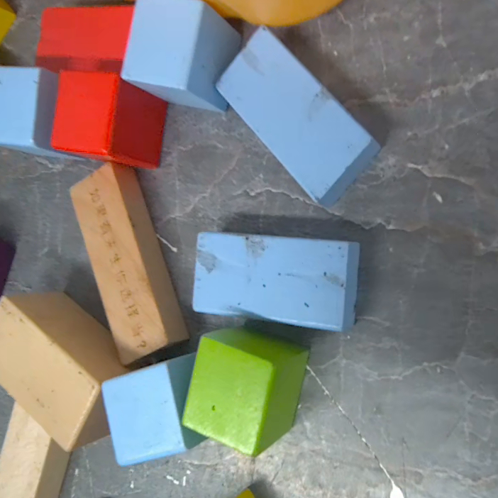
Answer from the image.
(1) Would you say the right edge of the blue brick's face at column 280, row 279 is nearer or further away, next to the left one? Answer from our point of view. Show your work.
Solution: Normal (right, down, forward): [-0.48, -0.05, -0.87]
Result: nearer
